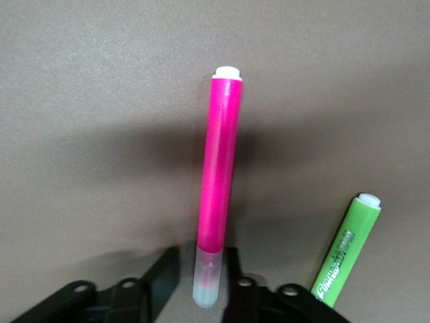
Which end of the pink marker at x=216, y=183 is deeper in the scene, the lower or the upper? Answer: Lower
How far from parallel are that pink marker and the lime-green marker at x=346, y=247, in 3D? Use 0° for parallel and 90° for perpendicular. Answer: 13°
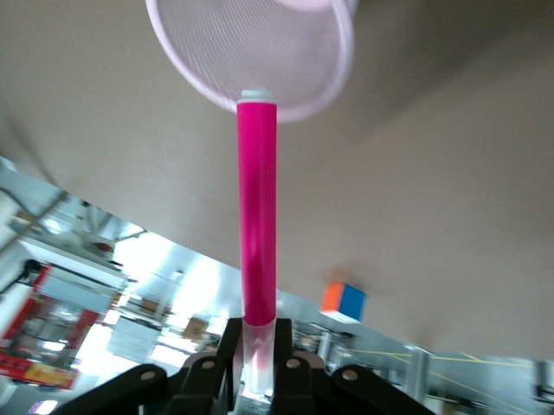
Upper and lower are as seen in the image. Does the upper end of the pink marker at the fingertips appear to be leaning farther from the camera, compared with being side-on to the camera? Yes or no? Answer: No
